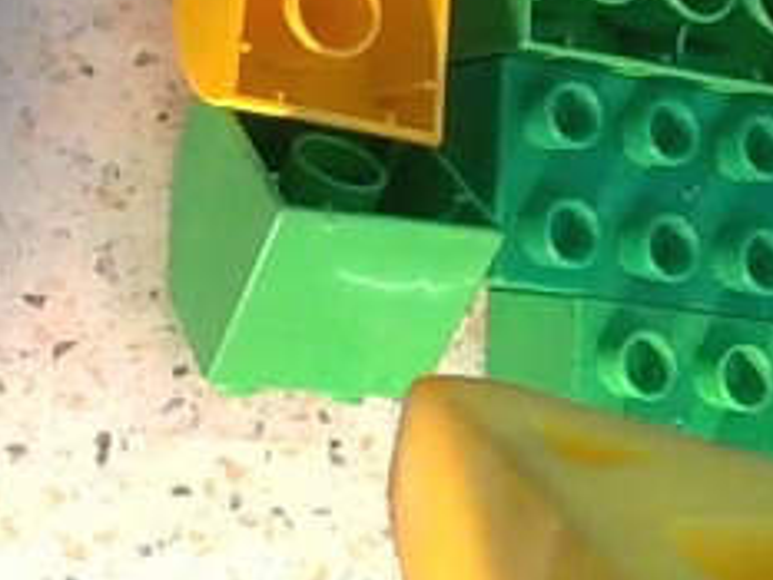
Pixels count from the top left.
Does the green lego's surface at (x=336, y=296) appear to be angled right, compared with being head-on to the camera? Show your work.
Normal (right, down, forward): x=0.34, y=0.63, z=-0.70
Result: Yes
